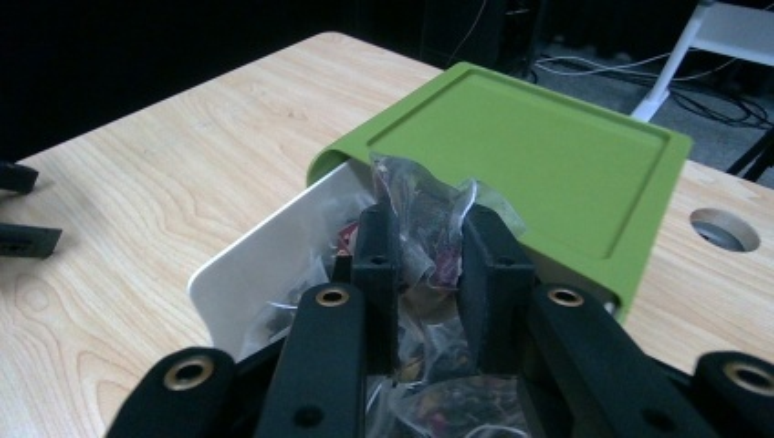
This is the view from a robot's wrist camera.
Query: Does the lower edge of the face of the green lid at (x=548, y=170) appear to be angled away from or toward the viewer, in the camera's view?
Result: toward
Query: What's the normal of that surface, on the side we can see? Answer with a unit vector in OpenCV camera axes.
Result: [0.02, -0.72, -0.70]
